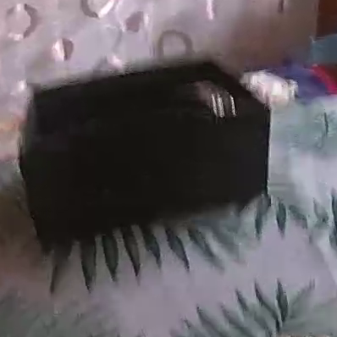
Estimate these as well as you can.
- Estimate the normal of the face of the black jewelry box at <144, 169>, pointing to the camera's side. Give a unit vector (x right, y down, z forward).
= (0.20, 0.42, -0.89)
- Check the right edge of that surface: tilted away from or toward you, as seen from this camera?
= Away from me
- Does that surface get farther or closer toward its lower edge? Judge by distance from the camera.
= Farther
